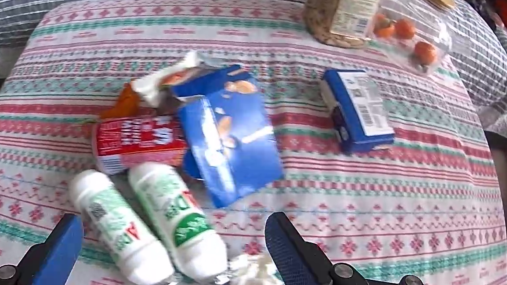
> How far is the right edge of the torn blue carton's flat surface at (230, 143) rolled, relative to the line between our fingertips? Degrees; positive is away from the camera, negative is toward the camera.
15
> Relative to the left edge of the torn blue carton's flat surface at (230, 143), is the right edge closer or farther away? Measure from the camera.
farther away
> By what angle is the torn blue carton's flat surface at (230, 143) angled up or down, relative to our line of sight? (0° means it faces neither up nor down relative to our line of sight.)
3 degrees down
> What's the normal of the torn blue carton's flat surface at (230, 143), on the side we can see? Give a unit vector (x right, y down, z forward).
[0.53, 0.04, -0.85]
